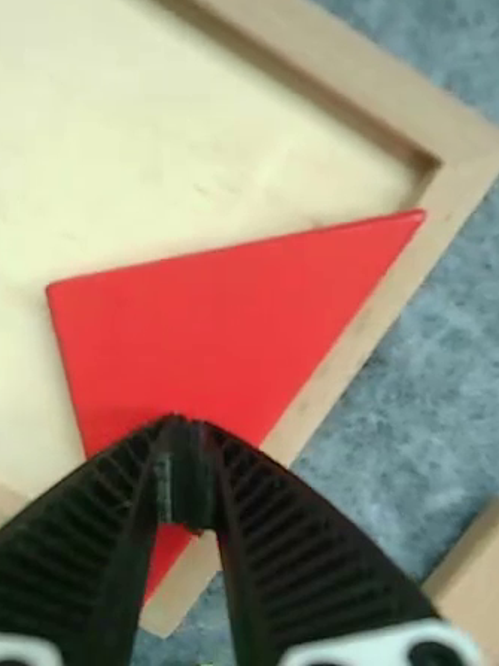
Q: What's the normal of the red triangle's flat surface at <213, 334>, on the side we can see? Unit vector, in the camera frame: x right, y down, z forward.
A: [0.03, 0.32, -0.95]
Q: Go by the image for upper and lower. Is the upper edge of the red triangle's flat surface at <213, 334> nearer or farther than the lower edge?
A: Nearer
